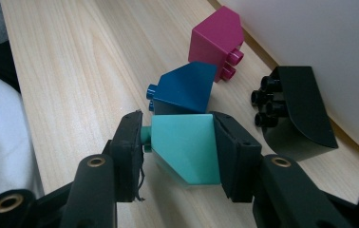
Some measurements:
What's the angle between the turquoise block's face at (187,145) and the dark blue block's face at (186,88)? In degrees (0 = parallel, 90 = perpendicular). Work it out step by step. Normal (right, down, forward): [0.16, -0.36, -0.92]
Other normal: [0.05, -0.42, -0.91]
Result: 7 degrees
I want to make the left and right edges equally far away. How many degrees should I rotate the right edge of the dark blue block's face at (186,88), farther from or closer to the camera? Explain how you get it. Normal (right, down, forward): [0.05, -0.42, -0.91]
Result: Turn it closer to the camera by 5 degrees
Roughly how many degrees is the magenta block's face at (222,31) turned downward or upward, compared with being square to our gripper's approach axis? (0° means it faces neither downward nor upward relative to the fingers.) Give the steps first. Normal (right, down, forward): [0.06, -0.41, -0.91]
Fingers: [-0.11, -0.31, 0.95]
Result: Up by 42 degrees
